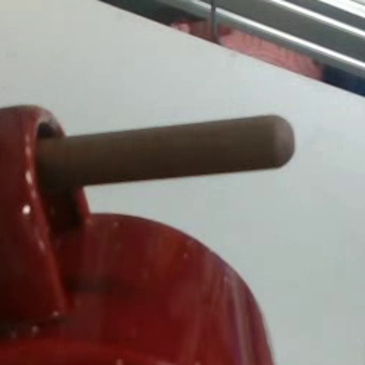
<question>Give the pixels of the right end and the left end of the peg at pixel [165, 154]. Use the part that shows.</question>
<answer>[295, 141] and [37, 166]</answer>
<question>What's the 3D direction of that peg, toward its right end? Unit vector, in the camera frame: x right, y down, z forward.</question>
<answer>x=0.96, y=-0.08, z=-0.28</answer>
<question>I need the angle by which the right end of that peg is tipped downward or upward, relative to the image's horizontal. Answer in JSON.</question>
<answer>{"direction": "up", "degrees": 6}</answer>
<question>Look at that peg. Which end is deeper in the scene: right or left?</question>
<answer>Left.</answer>
